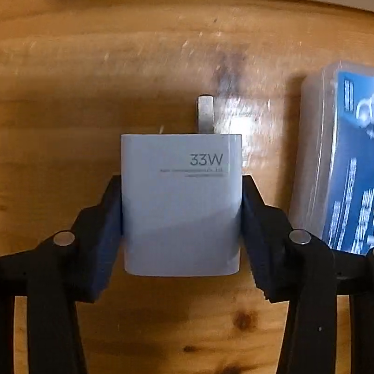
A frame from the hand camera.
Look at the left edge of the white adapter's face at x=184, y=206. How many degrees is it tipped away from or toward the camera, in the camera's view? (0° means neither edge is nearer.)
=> 1 degree away
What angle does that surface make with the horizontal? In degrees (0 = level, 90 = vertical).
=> 3 degrees
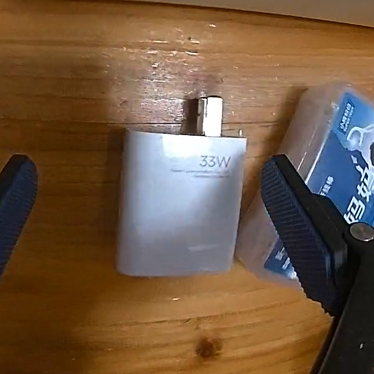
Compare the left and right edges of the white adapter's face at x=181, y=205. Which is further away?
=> right
